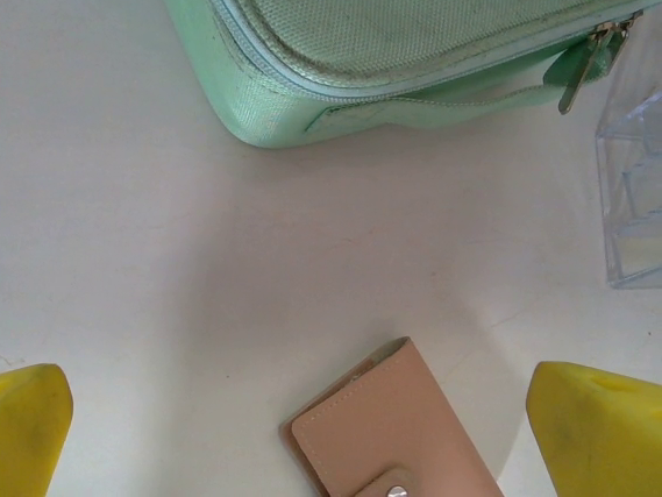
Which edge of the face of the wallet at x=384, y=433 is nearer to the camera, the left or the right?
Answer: the left edge
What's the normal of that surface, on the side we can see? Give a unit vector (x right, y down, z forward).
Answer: x=0.27, y=-0.08, z=-0.96
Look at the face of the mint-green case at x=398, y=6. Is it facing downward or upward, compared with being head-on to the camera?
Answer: upward
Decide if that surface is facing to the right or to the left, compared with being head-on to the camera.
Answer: to the right
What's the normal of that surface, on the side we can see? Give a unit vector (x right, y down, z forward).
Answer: x=0.31, y=-0.07, z=-0.95
